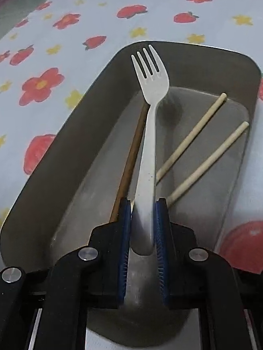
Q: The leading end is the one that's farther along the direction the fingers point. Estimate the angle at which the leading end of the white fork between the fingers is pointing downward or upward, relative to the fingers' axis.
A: 34 degrees up
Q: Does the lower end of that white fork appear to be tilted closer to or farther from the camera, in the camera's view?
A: closer
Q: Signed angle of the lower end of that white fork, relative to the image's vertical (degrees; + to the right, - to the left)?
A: -4
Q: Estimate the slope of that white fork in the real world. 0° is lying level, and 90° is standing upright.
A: 8 degrees
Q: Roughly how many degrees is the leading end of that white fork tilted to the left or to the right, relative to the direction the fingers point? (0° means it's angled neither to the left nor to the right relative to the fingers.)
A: 5 degrees right
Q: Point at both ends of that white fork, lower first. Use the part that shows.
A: (140, 255) and (156, 45)
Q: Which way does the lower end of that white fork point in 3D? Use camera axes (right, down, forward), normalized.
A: (-0.10, 0.82, -0.56)
